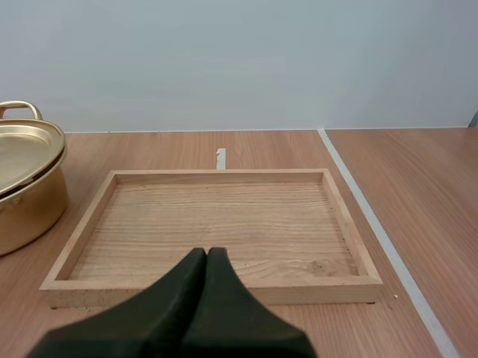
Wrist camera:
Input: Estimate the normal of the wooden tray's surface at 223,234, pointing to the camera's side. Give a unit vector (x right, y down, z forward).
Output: (0.00, -0.81, -0.59)
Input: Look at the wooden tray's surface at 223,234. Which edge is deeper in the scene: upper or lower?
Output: Upper
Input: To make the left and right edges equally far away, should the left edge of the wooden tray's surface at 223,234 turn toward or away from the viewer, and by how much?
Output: Turn it toward the viewer by 3°
